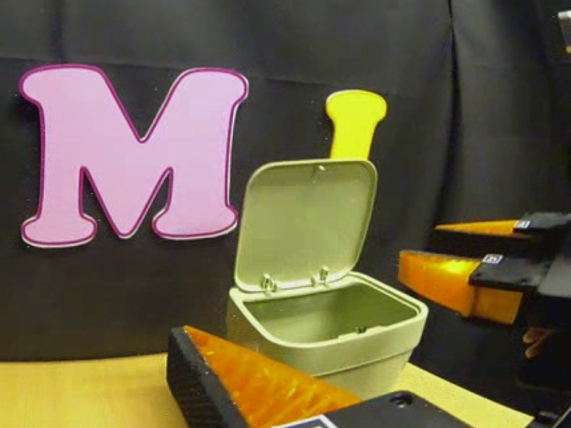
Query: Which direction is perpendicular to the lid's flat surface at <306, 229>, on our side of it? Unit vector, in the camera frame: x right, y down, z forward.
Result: (0.49, 0.27, -0.83)
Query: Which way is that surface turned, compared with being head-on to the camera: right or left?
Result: right
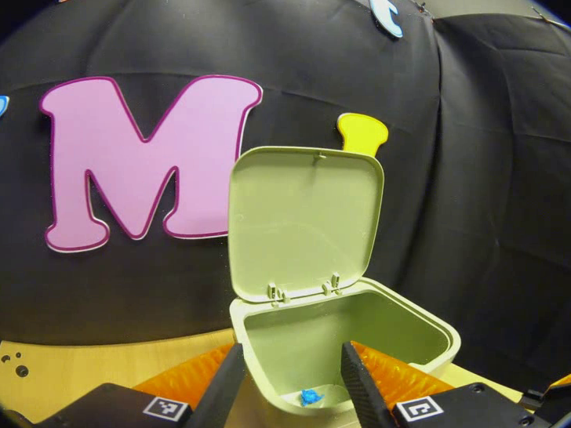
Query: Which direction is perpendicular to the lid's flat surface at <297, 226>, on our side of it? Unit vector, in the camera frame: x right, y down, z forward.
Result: (0.33, 0.16, -0.93)
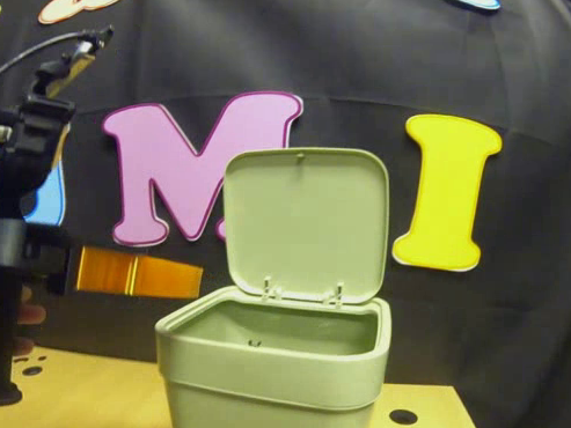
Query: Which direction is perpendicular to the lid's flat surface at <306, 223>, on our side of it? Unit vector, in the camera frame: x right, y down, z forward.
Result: (-0.28, 0.06, -0.96)
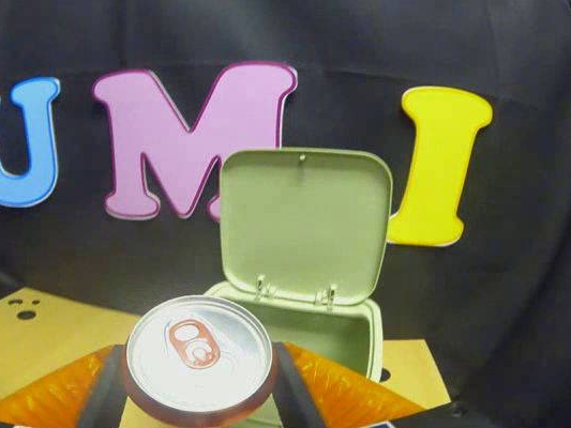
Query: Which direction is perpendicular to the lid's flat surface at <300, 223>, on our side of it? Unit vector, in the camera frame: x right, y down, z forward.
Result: (-0.23, 0.28, -0.93)
